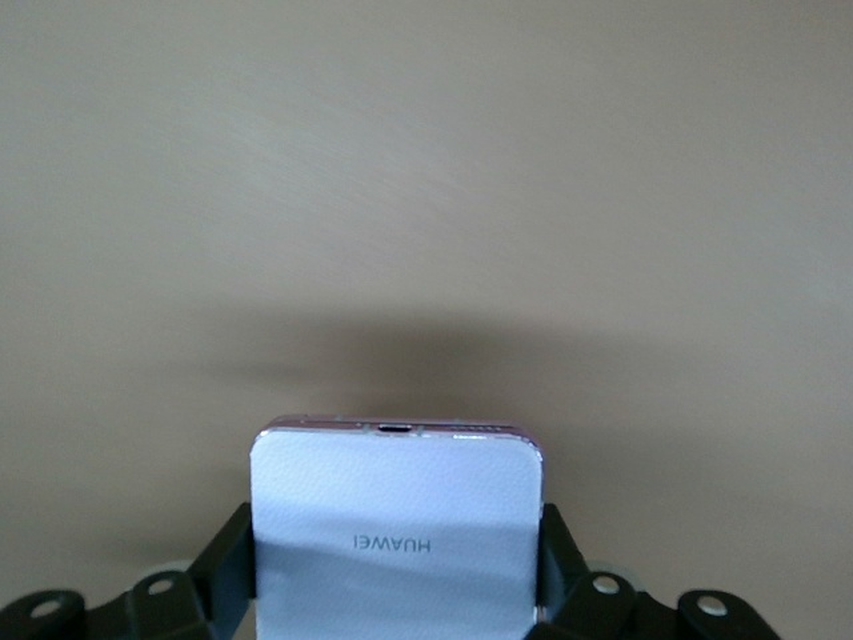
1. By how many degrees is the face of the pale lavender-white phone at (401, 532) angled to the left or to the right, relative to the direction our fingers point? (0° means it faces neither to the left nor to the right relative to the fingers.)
To the left by 2 deg
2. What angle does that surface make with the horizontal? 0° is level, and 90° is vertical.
6 deg
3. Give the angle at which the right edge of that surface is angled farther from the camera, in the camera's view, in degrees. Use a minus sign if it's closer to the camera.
-6
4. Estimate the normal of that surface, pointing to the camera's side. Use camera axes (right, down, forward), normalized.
(-0.05, 0.07, -1.00)
